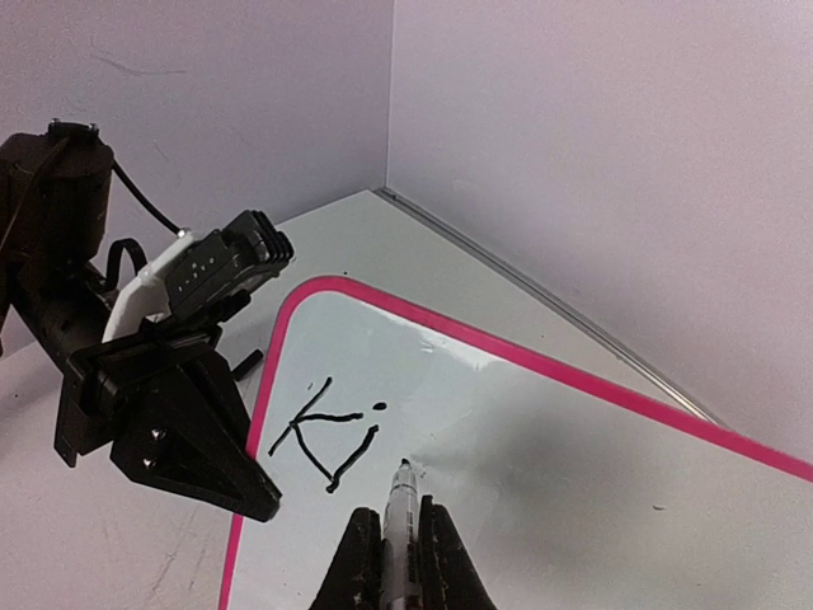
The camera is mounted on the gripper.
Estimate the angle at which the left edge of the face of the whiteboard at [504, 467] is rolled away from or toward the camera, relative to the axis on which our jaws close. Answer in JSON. {"direction": "away", "degrees": 21}
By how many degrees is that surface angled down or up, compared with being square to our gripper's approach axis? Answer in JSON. {"direction": "up", "degrees": 24}
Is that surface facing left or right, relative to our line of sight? Left.
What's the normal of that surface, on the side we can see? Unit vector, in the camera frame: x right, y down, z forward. x=-0.35, y=0.03, z=-0.94
